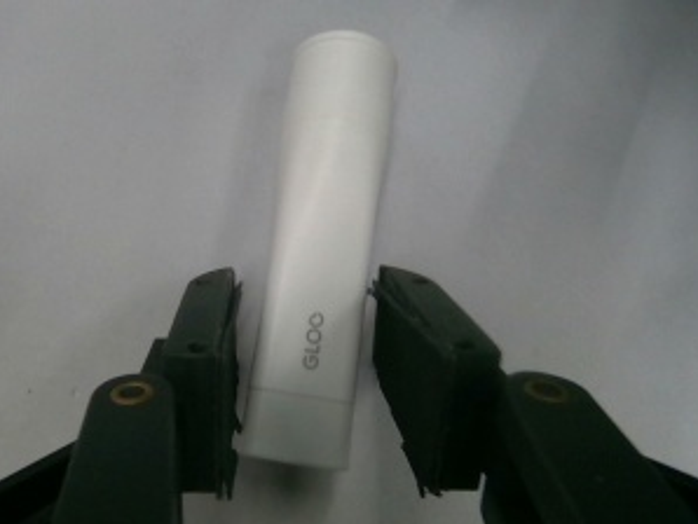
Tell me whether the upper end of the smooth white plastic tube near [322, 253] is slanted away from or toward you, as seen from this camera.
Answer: away from me
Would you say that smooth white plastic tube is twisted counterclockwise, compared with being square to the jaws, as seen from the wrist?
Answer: no
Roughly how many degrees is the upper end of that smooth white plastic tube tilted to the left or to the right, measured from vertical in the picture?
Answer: to the right by 7°
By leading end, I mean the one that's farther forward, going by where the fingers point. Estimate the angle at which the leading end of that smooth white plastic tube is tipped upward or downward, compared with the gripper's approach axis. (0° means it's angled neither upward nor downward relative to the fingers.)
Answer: upward by 56°
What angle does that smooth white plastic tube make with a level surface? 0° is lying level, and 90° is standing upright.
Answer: 0°
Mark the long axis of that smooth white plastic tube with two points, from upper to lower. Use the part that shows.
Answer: [349, 31] and [296, 463]
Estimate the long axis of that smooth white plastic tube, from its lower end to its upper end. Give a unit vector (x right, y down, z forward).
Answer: [0.10, -0.94, 0.34]
